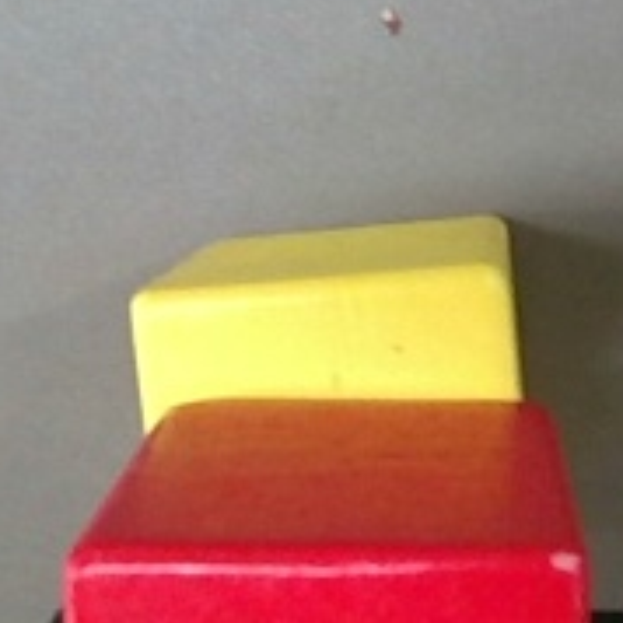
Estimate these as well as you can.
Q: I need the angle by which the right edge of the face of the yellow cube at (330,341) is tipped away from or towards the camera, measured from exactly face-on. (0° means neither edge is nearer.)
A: towards by 6°
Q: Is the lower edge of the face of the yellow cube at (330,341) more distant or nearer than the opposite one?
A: more distant
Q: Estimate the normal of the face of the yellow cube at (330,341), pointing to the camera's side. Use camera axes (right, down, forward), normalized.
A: (-0.12, 0.19, -0.97)
